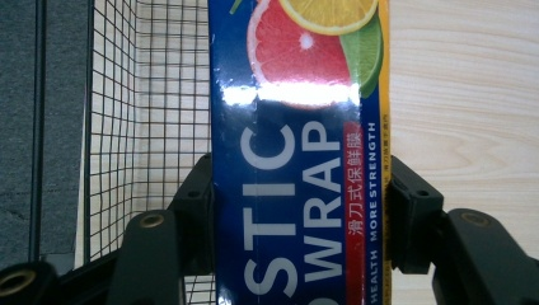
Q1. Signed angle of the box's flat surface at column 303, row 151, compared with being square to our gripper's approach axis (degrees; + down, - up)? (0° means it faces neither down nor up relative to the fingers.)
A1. -17

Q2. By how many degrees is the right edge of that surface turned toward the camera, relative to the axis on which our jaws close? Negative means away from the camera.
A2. 2

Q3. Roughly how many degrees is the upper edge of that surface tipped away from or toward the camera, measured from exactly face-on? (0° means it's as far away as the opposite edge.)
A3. 0 degrees

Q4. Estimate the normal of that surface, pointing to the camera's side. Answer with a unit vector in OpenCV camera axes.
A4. (-0.03, 0.00, -1.00)

